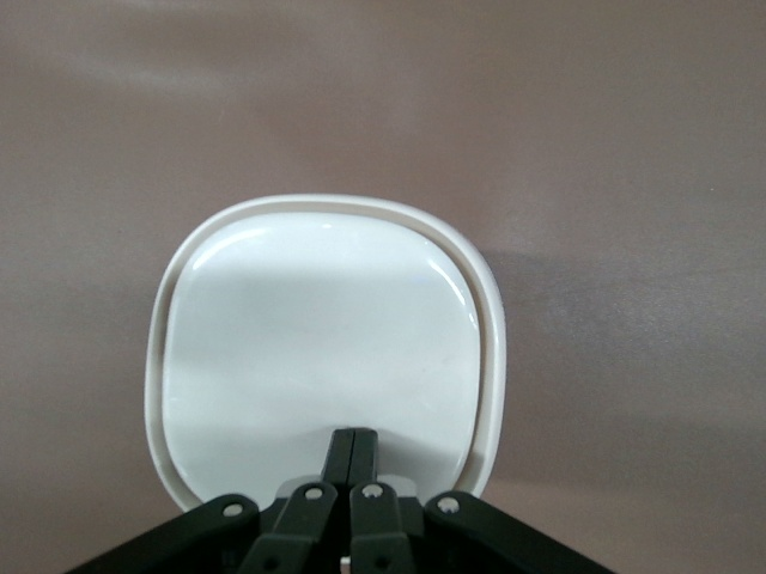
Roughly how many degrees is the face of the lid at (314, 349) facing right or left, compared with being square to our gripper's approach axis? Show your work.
Normal (right, down, forward): x=-0.13, y=0.06, z=-0.99
Fingers: x=0.02, y=-0.13, z=0.99
Result: 7° left
